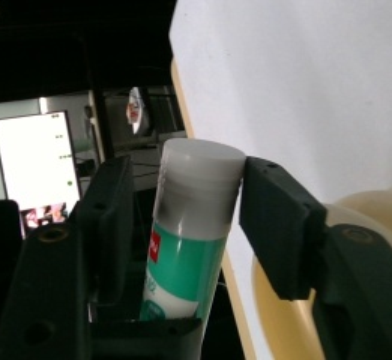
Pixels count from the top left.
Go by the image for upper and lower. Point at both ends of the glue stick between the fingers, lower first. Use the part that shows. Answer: column 170, row 326 and column 210, row 141
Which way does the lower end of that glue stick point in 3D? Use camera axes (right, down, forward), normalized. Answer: [-0.20, 0.97, 0.15]
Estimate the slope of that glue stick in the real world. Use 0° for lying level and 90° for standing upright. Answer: 18°
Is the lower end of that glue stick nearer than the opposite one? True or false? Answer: False
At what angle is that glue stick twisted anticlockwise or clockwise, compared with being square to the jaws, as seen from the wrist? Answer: 11° clockwise
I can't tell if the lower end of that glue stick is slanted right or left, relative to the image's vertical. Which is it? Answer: Left
